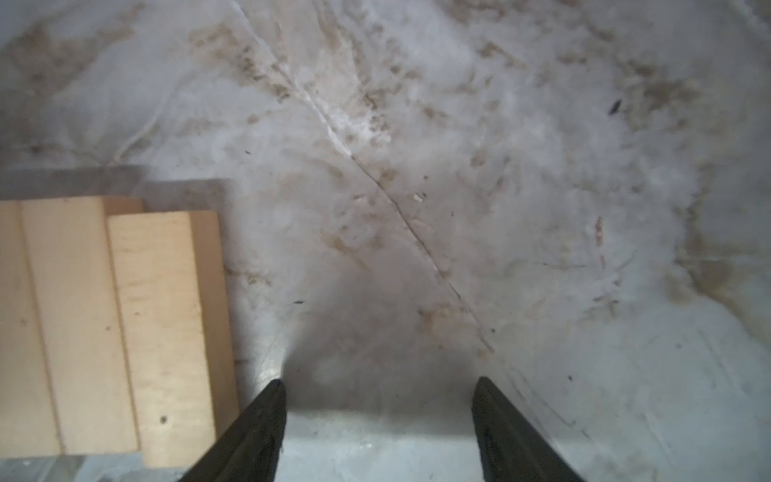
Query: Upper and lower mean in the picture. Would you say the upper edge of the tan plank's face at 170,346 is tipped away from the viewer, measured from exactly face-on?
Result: Nope
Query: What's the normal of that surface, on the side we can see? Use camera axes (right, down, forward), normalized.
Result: (0.00, 0.12, -0.99)
